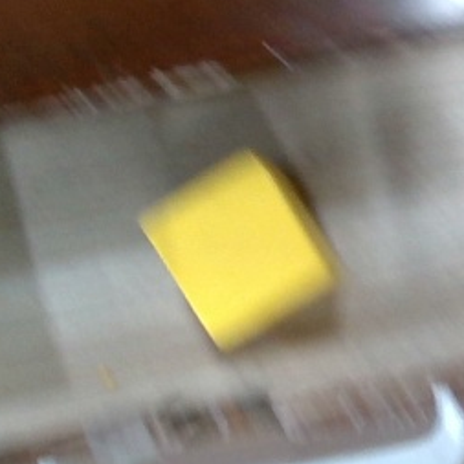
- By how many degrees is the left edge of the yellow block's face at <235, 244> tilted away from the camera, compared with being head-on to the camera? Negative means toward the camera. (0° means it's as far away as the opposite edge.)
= 15
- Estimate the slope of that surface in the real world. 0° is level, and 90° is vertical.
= 3°.
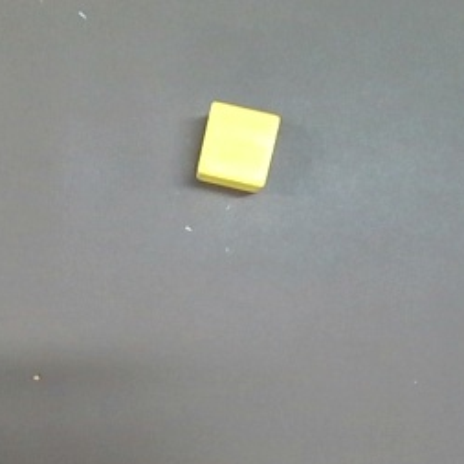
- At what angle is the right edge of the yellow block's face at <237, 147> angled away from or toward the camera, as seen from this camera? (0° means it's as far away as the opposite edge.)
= Away from the camera by 3°.
